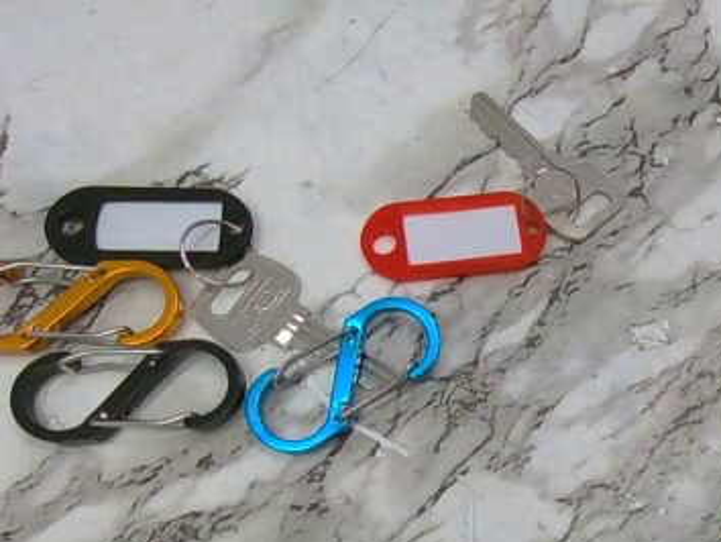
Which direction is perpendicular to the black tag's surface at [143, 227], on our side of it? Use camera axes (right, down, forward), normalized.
(-0.21, -0.47, -0.86)
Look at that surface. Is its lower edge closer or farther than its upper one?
closer
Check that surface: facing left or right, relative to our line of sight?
left
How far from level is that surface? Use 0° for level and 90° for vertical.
2 degrees
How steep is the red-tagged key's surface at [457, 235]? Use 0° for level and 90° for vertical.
3 degrees
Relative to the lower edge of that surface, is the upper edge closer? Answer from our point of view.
nope
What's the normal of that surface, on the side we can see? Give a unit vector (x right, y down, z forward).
(-0.22, -0.43, -0.87)
